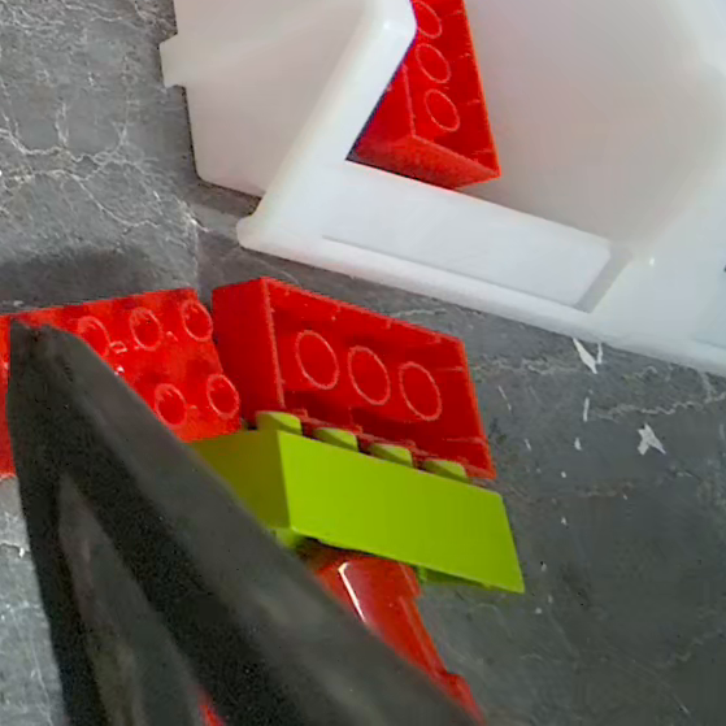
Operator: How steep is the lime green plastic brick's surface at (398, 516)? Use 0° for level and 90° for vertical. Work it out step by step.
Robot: Normal (right, down, forward): [0.75, -0.18, -0.64]
Up: [0.74, -0.18, -0.65]
Result: 1°.
